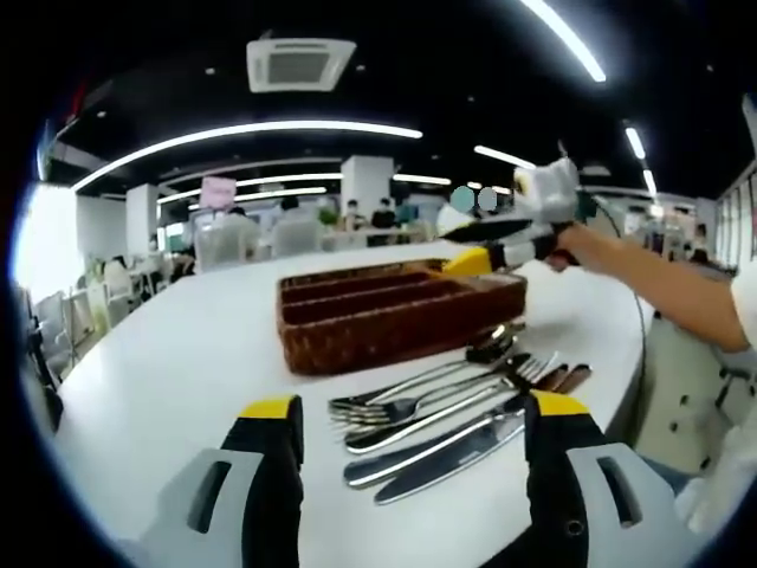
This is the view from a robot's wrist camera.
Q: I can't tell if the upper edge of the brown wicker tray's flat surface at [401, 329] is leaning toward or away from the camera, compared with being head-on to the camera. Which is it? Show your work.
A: Normal (right, down, forward): (0.38, 0.10, -0.92)
Result: Toward
